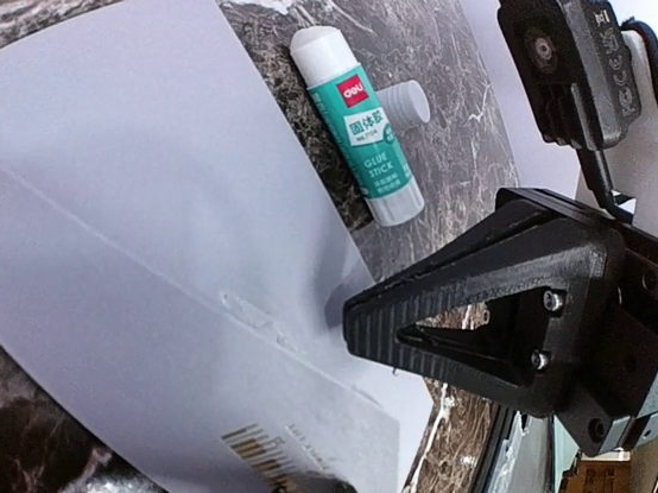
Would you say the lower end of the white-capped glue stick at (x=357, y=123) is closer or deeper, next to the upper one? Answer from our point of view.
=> deeper
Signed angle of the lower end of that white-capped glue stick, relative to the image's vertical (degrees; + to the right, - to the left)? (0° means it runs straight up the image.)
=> 26
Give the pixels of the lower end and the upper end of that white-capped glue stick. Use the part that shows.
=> (x=403, y=223) and (x=307, y=26)
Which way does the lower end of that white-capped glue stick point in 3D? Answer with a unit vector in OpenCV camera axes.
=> (0.43, 0.81, 0.40)
